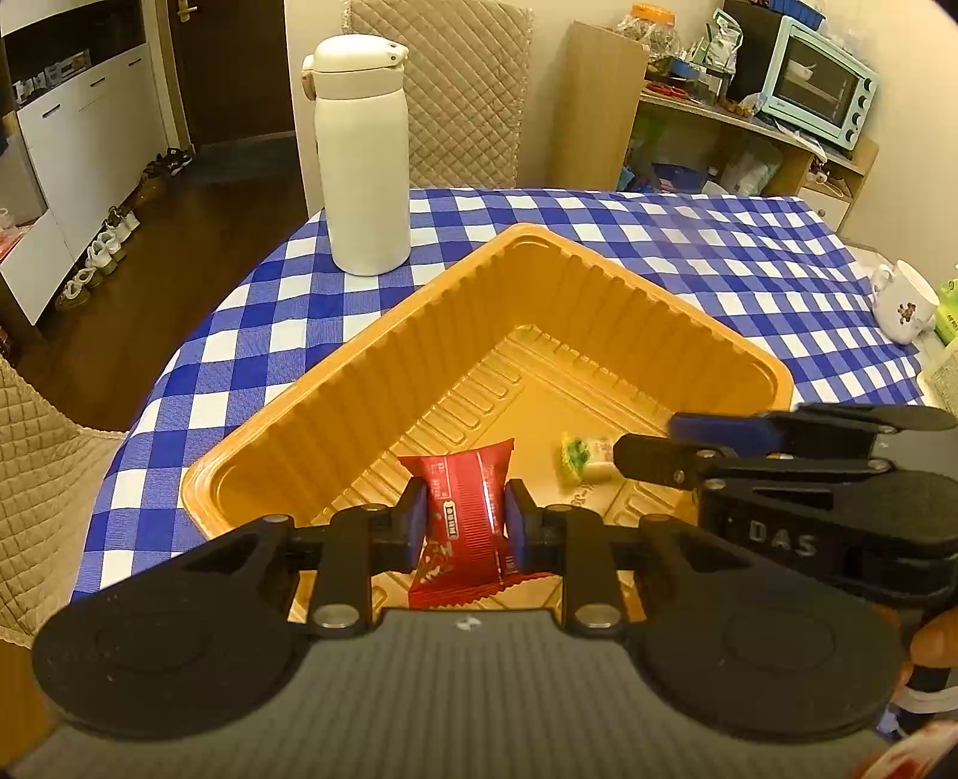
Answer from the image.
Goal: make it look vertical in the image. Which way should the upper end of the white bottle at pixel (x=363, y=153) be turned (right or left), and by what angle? Turn it right by 3°.
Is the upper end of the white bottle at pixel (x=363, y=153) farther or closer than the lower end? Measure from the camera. Closer.
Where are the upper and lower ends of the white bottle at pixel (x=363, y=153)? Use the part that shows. (x=359, y=33) and (x=371, y=275)
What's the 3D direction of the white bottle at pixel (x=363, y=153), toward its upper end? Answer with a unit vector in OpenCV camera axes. x=0.09, y=-0.61, z=-0.79
